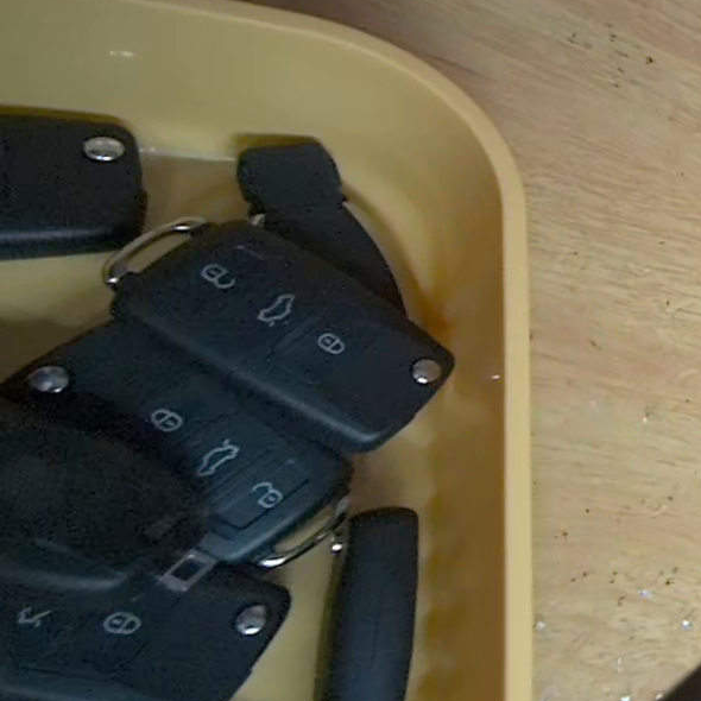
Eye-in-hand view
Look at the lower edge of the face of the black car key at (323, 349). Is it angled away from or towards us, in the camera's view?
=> towards
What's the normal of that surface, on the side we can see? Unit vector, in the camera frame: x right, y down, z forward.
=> (-0.01, -0.31, -0.95)
